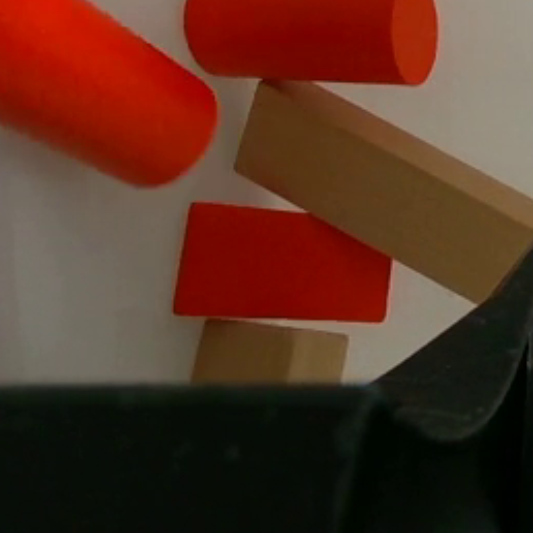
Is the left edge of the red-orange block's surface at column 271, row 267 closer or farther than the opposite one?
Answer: farther
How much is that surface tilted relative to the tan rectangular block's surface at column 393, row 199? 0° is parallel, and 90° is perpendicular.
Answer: 8°
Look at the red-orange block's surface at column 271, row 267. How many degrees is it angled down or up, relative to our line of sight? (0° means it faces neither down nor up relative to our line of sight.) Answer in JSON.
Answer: {"direction": "down", "degrees": 7}
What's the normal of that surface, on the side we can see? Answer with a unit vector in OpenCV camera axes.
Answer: (-0.40, 0.11, -0.91)
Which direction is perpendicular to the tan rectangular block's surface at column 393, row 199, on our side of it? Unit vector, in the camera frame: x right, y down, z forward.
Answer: (-0.52, 0.15, -0.84)
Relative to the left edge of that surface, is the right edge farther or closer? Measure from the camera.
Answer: closer
